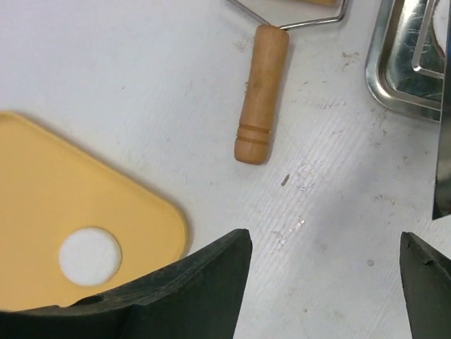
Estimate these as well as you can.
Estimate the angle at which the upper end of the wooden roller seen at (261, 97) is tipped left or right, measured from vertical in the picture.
right by 10 degrees
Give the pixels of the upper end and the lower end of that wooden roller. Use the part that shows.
(274, 26) and (249, 163)
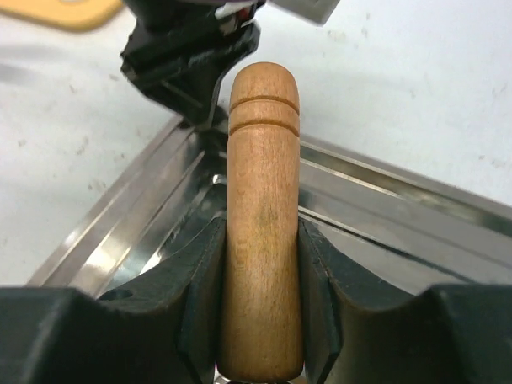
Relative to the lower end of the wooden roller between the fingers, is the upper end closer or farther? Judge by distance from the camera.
farther
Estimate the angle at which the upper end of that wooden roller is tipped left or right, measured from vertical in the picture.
0 degrees
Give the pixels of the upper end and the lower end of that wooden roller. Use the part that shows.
(264, 63) and (262, 382)
